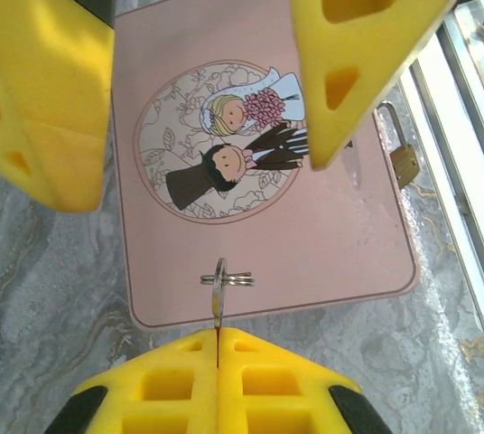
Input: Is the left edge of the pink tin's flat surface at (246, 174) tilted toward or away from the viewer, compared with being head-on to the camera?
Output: Away.
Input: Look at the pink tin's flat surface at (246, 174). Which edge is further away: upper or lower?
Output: Upper.
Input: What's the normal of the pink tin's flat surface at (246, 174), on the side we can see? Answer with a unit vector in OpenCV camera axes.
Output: (-0.15, -0.19, -0.97)
